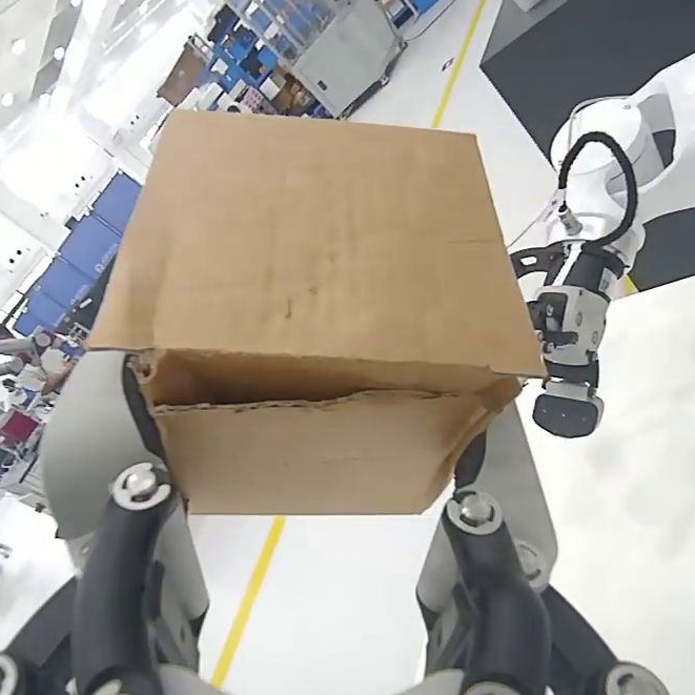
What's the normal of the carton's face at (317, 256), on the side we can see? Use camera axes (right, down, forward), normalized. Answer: x=0.13, y=-0.60, z=-0.79
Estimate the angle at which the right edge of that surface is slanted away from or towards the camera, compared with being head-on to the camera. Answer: 7 degrees away from the camera
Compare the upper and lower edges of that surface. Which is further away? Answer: the upper edge
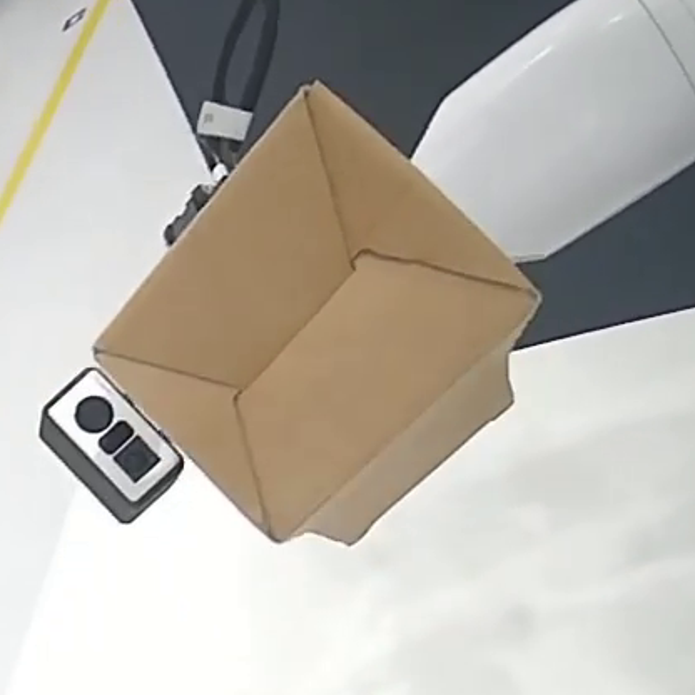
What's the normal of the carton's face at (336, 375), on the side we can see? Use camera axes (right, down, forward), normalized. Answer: x=-0.11, y=-0.17, z=-0.98
